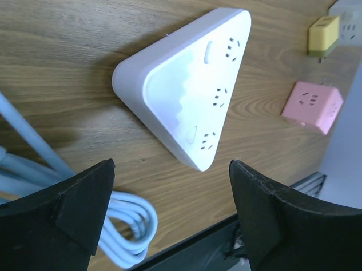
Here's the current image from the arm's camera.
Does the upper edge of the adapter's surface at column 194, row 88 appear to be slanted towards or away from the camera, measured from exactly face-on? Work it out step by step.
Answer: Normal (right, down, forward): (0.74, 0.33, -0.58)
Result: towards
